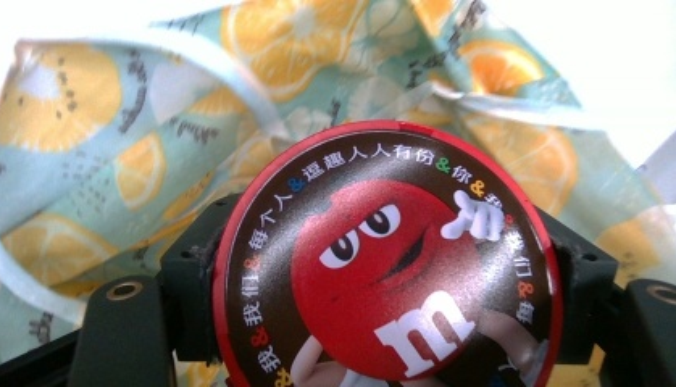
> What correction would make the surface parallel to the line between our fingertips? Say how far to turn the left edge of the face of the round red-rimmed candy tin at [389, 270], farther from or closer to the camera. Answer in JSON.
{"turn": "none", "degrees": 0}
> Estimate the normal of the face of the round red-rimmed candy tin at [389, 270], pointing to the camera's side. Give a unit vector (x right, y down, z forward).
[0.01, -0.12, -0.99]
